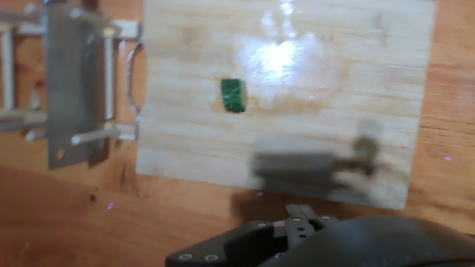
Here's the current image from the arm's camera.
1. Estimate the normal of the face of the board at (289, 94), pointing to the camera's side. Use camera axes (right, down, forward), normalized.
(-0.11, 0.14, -0.98)
